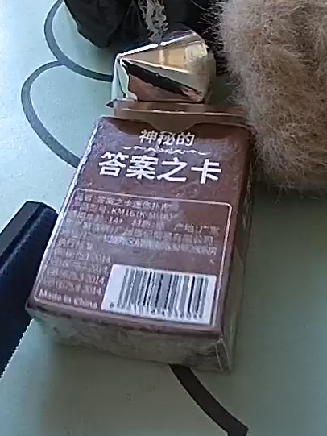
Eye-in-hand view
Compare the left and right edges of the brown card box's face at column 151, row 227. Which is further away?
left
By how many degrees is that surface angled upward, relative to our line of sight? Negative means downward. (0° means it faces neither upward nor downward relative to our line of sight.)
33
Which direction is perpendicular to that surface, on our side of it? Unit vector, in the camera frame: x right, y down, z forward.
[-0.16, -0.56, -0.82]
